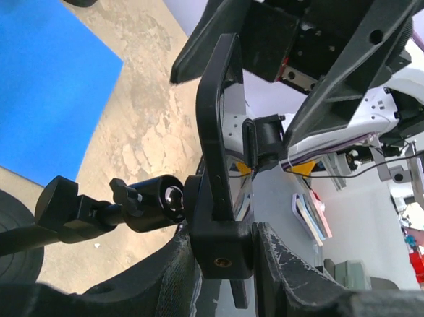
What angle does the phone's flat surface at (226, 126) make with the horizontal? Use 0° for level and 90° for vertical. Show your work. Normal (right, down, forward): [0.96, -0.03, -0.28]
Up: [0.81, -0.33, -0.48]
Result: 22°
